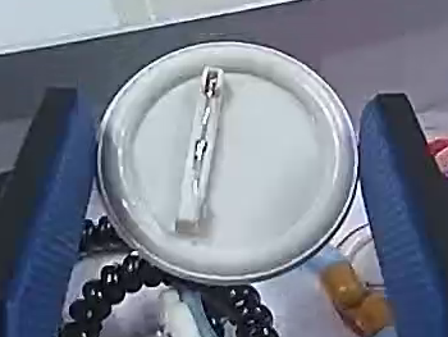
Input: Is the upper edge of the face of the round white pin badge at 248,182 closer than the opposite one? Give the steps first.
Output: Normal (right, down, forward): x=-0.04, y=-0.29, z=-0.96
Result: No
